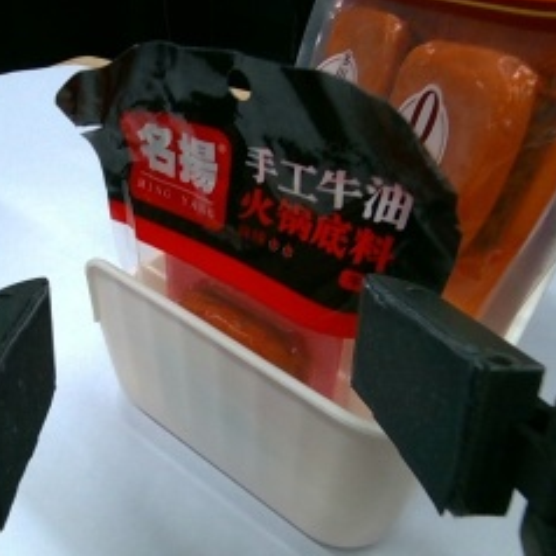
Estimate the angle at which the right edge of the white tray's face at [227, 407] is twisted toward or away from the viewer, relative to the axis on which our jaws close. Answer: 44 degrees toward
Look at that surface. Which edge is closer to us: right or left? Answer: right
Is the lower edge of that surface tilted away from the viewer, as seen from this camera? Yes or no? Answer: yes
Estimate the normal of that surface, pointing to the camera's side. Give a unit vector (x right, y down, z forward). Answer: (-0.57, 0.55, -0.61)
